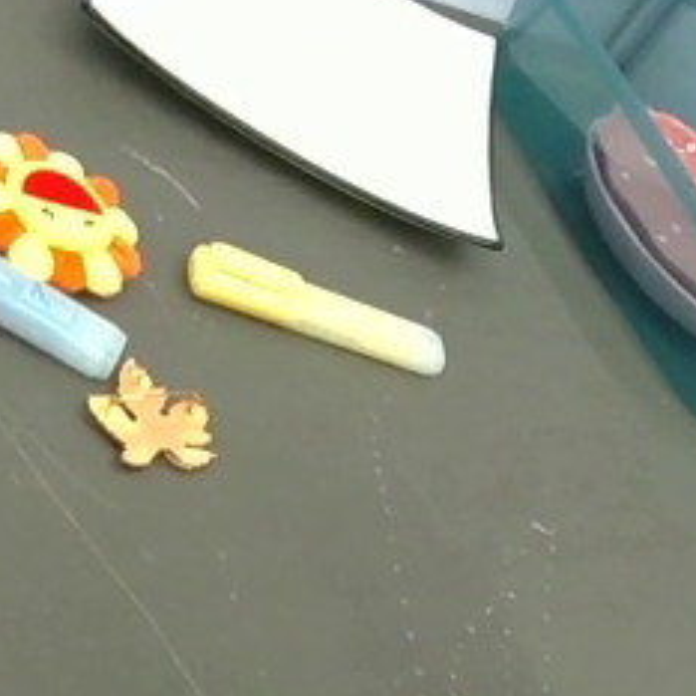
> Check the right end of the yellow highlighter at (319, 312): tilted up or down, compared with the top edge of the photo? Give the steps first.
Ends: right (445, 360); left (188, 262)
Result: down
